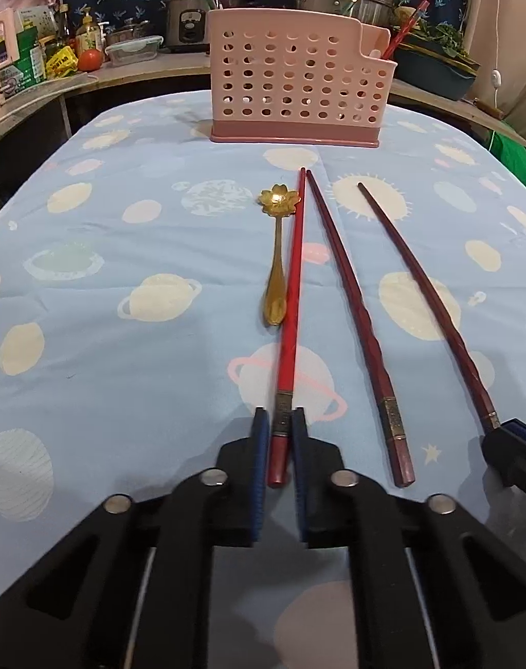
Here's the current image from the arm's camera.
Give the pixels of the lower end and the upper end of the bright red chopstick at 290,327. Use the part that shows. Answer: 275,486 and 303,168
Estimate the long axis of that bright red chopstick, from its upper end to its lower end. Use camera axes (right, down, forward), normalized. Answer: x=-0.12, y=0.83, z=-0.54
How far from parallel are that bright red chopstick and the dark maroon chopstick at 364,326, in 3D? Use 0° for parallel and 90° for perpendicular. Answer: 12 degrees
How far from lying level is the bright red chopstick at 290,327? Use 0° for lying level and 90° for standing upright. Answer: 0 degrees
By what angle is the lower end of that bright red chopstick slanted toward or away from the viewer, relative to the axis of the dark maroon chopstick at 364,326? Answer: 1 degree toward
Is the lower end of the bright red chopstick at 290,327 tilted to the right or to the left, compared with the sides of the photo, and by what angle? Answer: 5 degrees left
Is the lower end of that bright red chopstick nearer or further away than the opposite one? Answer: Nearer
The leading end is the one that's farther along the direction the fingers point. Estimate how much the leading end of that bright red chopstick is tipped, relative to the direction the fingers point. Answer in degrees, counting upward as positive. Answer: 41
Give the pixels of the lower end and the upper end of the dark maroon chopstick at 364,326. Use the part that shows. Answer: 406,486 and 307,170
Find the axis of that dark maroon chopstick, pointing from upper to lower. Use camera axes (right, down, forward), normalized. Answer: x=0.09, y=0.83, z=-0.55
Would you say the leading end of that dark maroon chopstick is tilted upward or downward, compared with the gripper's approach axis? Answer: Up
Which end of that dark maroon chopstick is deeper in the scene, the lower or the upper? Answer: Upper
